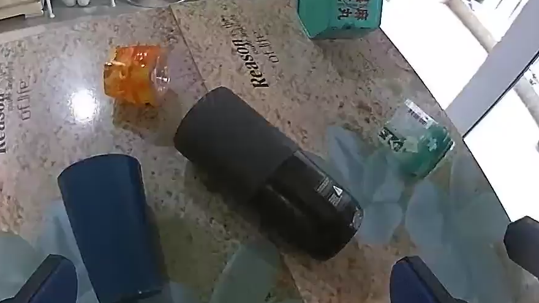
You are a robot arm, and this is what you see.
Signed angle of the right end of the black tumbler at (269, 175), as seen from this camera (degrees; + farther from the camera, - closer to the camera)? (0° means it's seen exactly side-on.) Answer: -4
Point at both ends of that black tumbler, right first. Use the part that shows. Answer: (344, 246) and (195, 104)
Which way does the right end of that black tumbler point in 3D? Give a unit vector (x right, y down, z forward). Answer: x=0.72, y=0.68, z=-0.11
